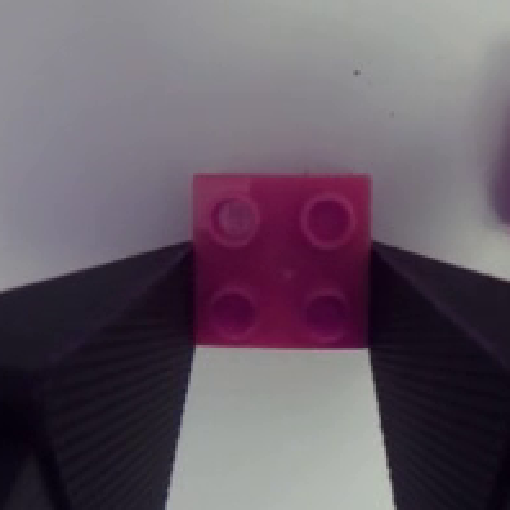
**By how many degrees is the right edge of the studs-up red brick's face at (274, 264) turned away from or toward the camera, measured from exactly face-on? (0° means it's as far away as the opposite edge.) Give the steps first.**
Normal (right, down, forward): [-0.05, 0.17, -0.98]
Result: 1 deg toward the camera

